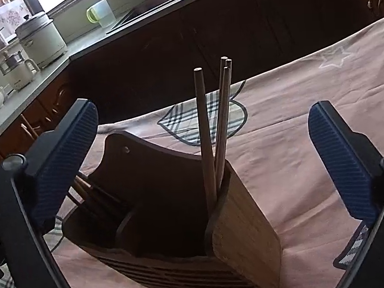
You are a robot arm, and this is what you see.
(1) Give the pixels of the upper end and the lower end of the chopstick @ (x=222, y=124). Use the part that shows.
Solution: (x=226, y=56) and (x=217, y=191)
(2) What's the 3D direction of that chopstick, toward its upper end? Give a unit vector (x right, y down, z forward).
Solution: x=0.02, y=-0.84, z=-0.55
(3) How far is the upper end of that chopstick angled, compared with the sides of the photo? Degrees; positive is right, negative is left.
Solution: 4
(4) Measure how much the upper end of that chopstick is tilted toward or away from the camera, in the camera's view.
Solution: Toward by 31°.
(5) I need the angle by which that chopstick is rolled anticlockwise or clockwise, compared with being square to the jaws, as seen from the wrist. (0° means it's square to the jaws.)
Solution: Clockwise by 1°.
